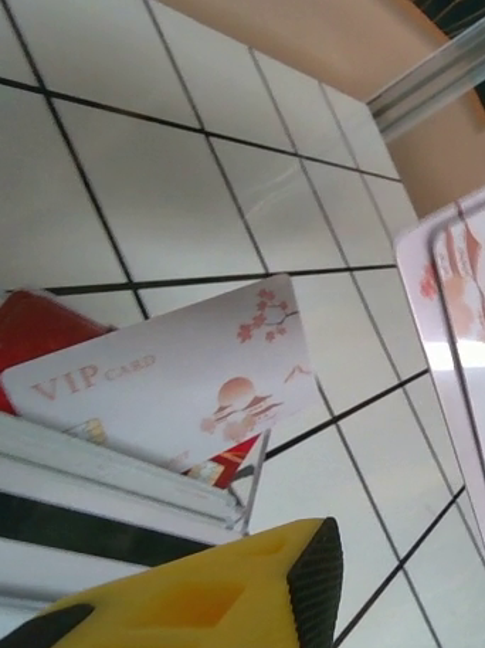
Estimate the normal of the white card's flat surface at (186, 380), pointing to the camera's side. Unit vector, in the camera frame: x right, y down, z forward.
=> (0.41, 0.23, -0.88)
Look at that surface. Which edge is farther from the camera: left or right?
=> The right edge.
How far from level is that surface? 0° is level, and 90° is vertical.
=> 42 degrees.
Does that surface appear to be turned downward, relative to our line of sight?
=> Yes.
